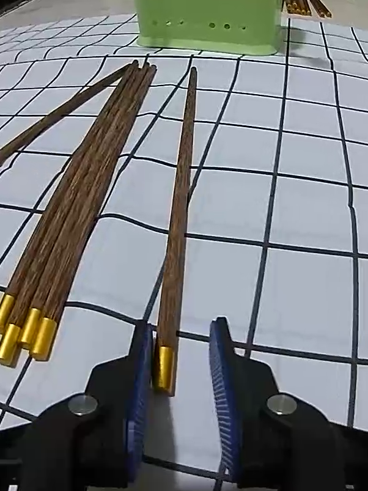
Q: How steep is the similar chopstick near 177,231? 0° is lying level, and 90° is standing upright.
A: 0°
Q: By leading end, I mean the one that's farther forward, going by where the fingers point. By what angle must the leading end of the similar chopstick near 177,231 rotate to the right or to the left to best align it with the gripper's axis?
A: turn it left by 5°
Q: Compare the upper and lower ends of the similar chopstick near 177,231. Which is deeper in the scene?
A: upper
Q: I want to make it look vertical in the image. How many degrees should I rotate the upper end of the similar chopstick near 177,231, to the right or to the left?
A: turn it left by 6°
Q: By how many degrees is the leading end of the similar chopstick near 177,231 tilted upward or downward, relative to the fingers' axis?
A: up by 34°
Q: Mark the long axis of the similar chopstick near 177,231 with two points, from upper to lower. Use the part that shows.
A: 193,67 and 161,395
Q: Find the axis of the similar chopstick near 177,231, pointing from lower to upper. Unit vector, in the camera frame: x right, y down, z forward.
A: (0.06, -0.76, 0.65)
